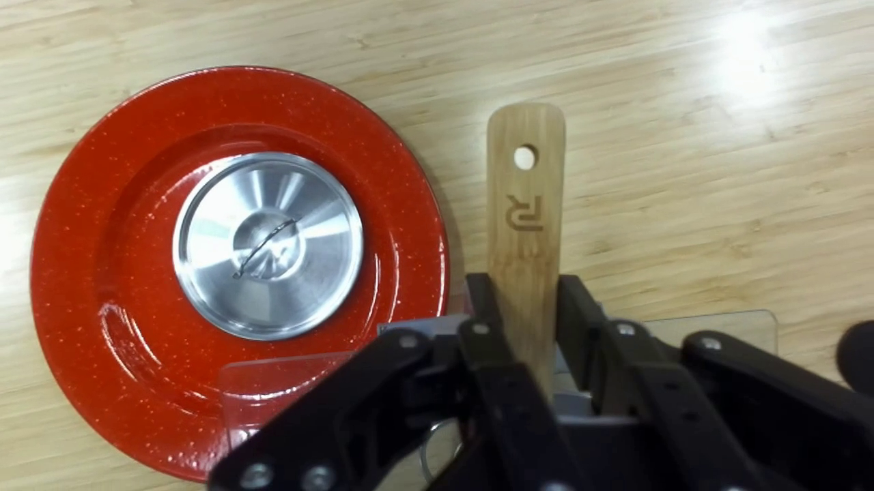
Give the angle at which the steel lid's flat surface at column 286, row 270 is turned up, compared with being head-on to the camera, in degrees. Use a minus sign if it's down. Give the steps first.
Normal (right, down, forward): (0.01, -0.07, -1.00)
Result: 1
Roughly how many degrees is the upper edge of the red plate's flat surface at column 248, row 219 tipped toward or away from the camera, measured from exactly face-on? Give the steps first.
Normal (right, down, forward): (-0.02, -0.03, -1.00)
Result: 5° away.
